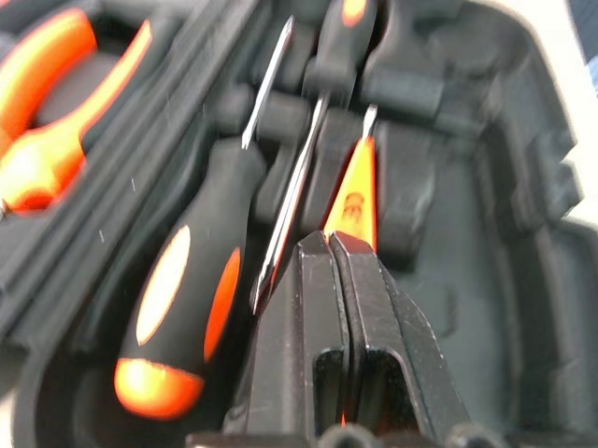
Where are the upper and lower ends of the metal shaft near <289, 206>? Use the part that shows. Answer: <325, 95> and <254, 313>
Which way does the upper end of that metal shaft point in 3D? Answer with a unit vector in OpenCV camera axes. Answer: x=0.24, y=-0.81, z=0.54
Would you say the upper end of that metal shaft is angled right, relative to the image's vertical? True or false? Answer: True.
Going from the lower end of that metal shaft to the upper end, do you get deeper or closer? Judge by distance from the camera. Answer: Deeper.
